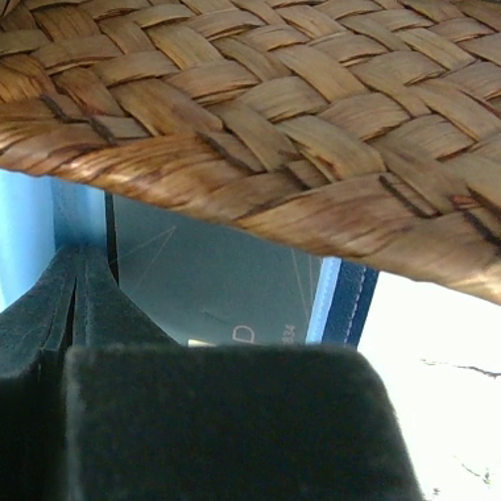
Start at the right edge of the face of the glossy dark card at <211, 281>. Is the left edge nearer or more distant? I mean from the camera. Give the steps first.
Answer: Normal (right, down, forward): x=-0.13, y=0.50, z=-0.86
Result: More distant
